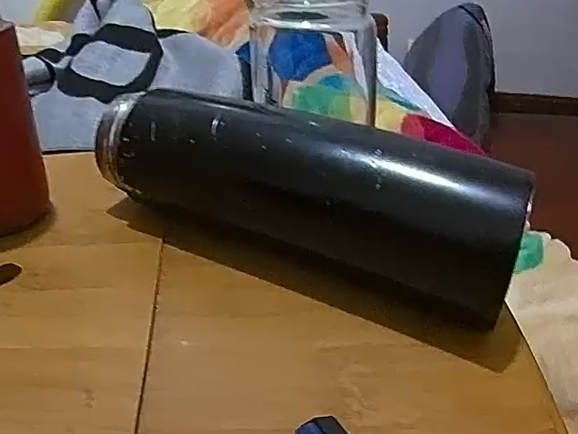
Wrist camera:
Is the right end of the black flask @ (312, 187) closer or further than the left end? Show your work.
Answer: Ends: right (518, 255); left (97, 133)
Axis, left to right (right, down, forward): (0.89, 0.27, -0.37)
Result: Closer.
